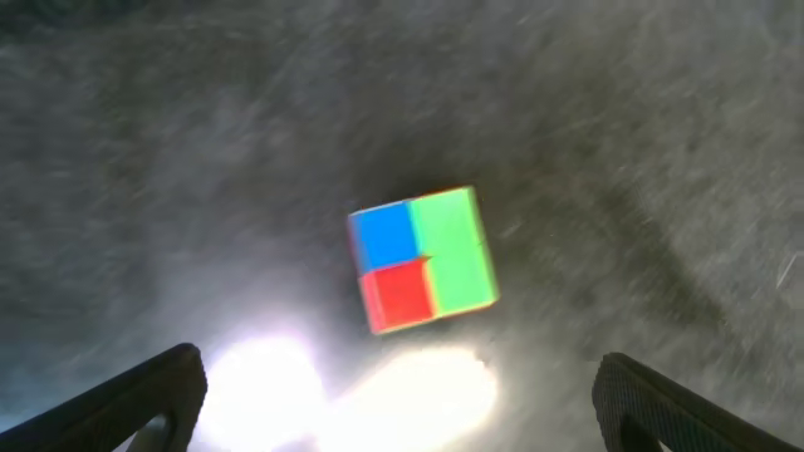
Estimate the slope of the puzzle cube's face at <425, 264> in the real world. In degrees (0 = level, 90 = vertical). 1°
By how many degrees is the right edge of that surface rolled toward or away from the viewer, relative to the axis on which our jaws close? away by 1°
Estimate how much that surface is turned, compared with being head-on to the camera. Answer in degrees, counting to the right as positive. 4
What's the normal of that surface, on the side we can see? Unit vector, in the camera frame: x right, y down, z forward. x=0.02, y=-0.06, z=-1.00
